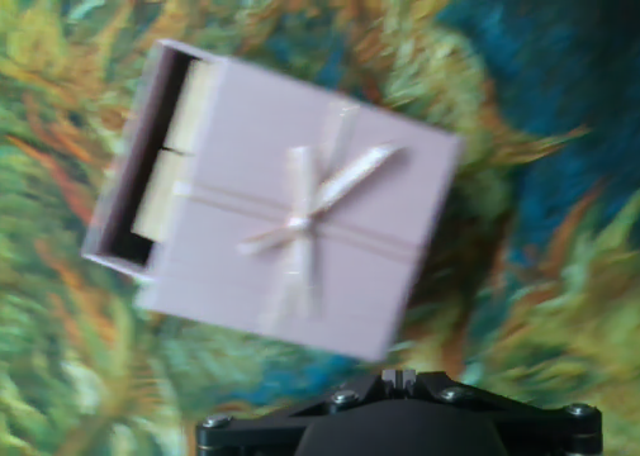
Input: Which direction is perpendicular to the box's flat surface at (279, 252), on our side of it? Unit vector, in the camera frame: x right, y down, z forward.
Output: (0.04, 0.17, -0.98)
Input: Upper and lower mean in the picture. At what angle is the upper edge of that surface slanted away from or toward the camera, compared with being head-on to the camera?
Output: 12 degrees toward the camera.
